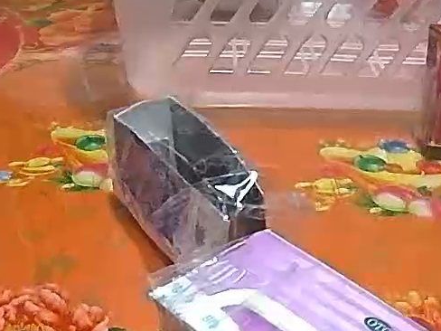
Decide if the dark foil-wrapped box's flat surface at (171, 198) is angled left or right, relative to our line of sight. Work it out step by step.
Normal (right, down, forward): (-0.84, 0.25, -0.47)
Result: Left

